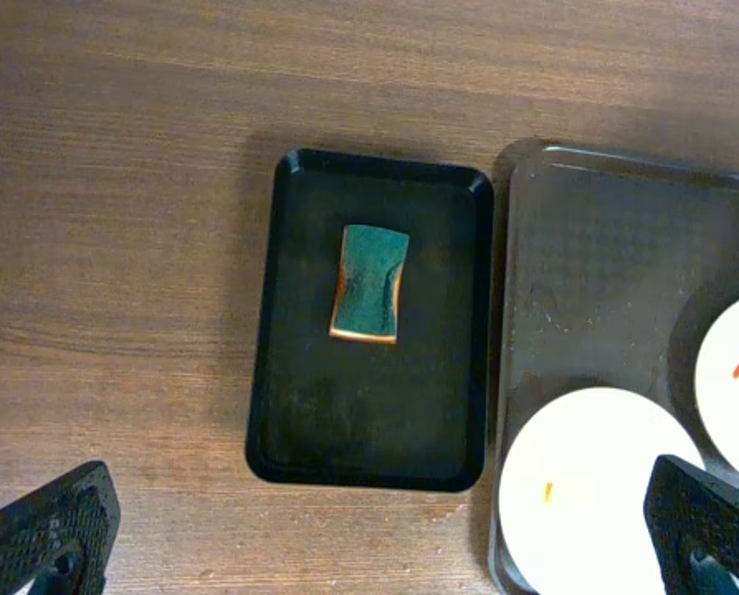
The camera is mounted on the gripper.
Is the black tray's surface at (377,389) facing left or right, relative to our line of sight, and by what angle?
6 deg right.

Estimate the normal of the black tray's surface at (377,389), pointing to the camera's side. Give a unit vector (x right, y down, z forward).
[0.09, -0.17, -0.98]

